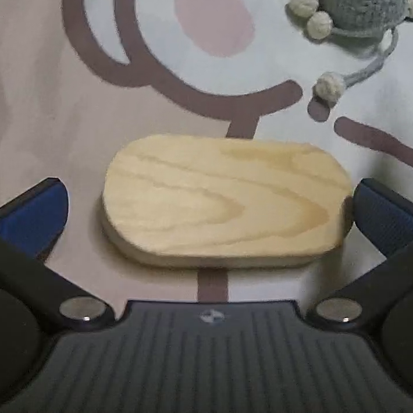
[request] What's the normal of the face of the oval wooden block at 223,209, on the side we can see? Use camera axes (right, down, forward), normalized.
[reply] x=0.19, y=-0.31, z=-0.93
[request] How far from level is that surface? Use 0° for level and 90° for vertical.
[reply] 1 deg.
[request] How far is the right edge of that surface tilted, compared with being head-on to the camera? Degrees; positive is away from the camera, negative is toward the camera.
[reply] 13
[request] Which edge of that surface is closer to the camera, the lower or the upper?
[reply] The lower edge.
